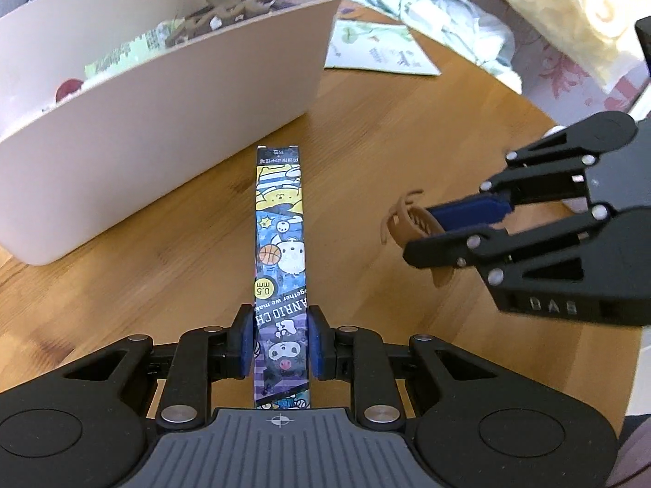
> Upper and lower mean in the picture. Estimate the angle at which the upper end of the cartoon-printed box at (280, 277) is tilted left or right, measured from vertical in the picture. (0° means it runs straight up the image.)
left by 1°
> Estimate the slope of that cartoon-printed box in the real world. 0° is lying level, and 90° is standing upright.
2°
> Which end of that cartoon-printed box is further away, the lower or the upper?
upper
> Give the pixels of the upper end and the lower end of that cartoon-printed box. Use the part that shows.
(278, 146) and (282, 408)
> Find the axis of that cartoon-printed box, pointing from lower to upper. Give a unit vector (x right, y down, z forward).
(-0.07, -0.90, 0.42)
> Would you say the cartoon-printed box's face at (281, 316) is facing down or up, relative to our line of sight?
up
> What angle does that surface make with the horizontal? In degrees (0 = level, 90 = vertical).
6°
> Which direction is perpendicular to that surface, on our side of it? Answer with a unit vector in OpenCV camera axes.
(0.08, -0.44, -0.90)
